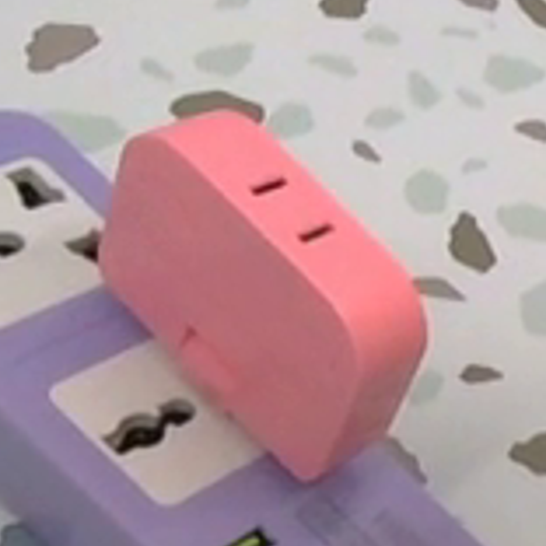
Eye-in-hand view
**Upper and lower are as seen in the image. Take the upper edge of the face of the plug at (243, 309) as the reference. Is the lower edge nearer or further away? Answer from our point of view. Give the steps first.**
Normal (right, down, forward): x=-0.78, y=0.38, z=-0.49
Result: further away

